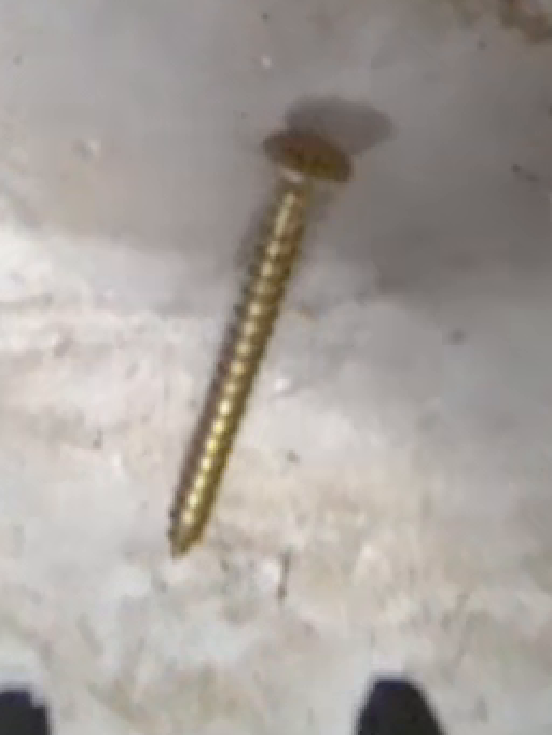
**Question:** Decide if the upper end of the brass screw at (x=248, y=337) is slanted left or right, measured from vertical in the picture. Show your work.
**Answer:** Ends: upper (x=315, y=132); lower (x=176, y=554)
Result: Right.

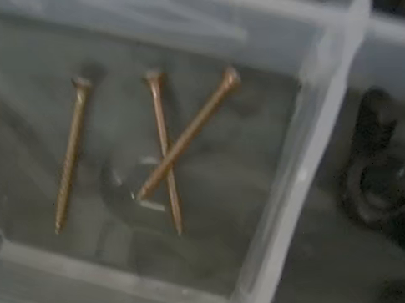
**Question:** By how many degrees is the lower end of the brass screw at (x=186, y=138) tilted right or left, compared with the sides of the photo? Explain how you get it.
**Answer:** Ends: lower (x=138, y=200); upper (x=237, y=72)
Result: 38° left.

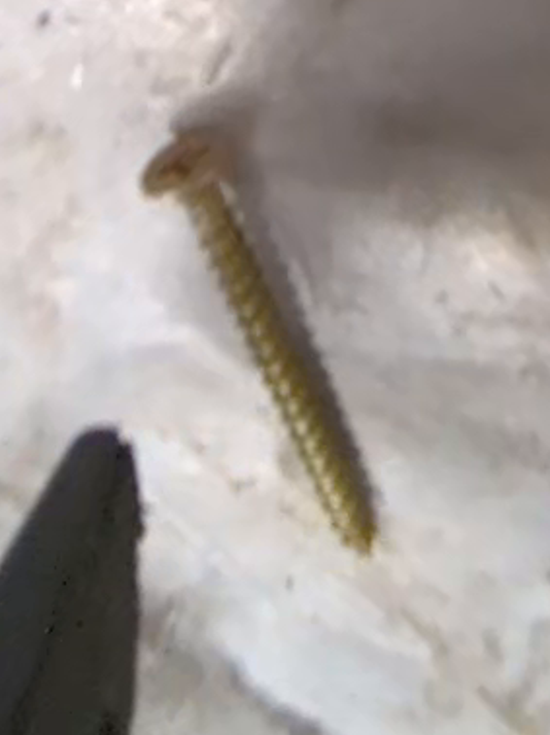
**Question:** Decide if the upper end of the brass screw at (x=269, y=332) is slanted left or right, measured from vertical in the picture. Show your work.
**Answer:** Ends: upper (x=174, y=136); lower (x=374, y=546)
Result: Left.

